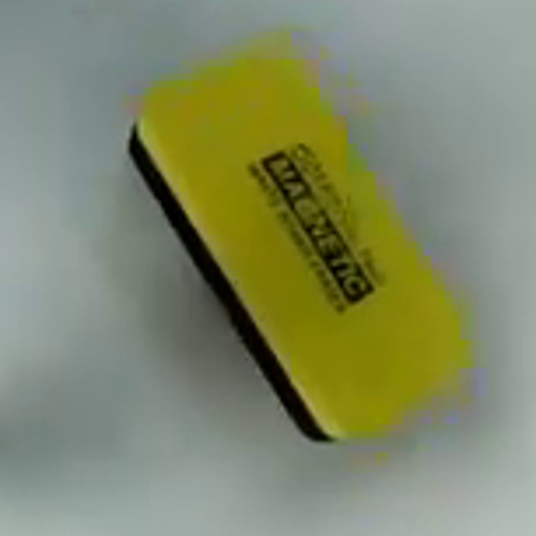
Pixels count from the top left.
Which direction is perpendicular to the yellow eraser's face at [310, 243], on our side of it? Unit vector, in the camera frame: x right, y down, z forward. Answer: [0.26, -0.24, -0.93]
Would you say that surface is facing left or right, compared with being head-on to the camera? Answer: right
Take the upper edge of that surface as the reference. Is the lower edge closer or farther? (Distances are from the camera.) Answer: closer
